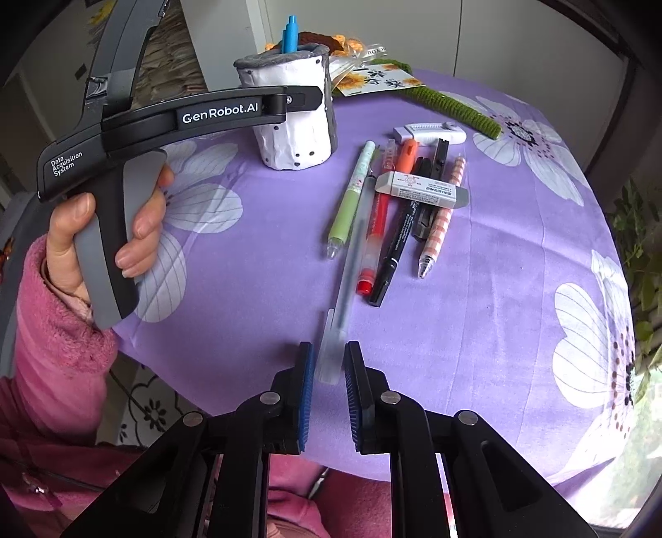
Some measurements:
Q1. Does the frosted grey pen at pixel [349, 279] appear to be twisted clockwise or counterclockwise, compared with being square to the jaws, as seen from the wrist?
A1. Clockwise.

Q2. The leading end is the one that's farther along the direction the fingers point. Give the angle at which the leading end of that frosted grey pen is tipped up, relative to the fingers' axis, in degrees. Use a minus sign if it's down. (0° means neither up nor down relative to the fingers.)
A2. 51

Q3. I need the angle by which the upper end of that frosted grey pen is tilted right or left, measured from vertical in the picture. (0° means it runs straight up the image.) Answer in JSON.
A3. {"direction": "right", "degrees": 13}

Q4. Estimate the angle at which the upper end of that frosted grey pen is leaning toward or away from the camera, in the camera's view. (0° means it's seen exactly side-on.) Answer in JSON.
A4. {"direction": "away", "degrees": 31}

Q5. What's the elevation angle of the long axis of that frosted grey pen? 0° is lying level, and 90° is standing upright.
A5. 2°.

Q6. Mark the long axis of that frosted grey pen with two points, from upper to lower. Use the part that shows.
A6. [370, 175] and [324, 383]

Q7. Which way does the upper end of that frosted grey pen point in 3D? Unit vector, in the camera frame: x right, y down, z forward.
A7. x=0.23, y=-0.86, z=0.45

